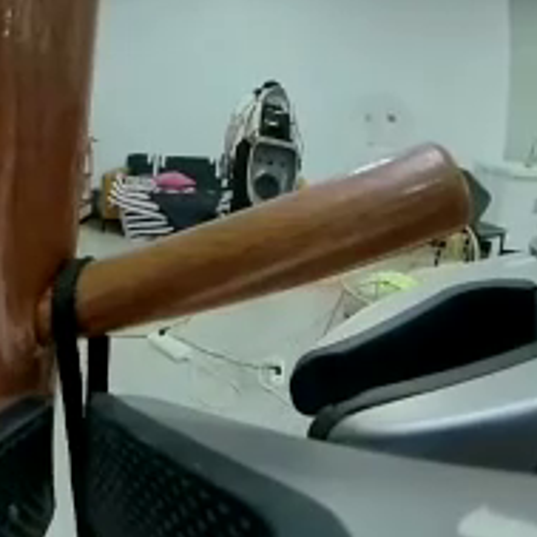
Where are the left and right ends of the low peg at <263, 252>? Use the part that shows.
<71, 306> and <471, 181>
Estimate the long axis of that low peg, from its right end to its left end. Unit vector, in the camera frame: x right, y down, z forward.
[-0.95, 0.29, 0.11]
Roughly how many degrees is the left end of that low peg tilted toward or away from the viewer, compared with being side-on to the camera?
Away by 8 deg
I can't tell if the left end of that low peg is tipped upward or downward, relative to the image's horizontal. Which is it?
Down
